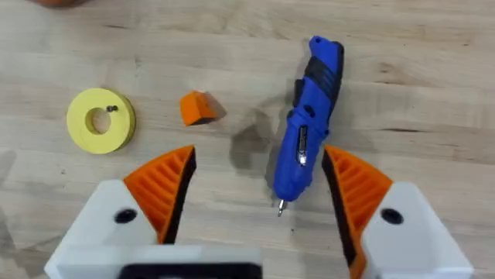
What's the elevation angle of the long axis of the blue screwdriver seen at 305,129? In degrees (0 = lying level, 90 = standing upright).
3°
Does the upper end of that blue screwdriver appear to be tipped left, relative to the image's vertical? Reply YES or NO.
NO
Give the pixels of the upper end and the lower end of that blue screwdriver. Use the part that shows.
332,39 and 280,216
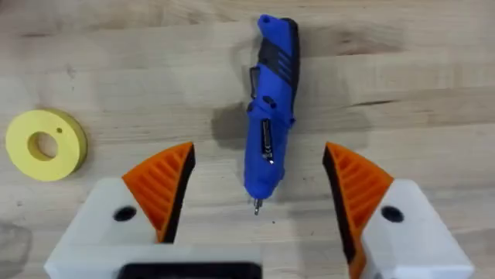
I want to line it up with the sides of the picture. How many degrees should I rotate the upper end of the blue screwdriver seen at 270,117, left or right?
turn it 7° left
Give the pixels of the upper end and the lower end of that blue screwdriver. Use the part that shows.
282,16 and 257,214
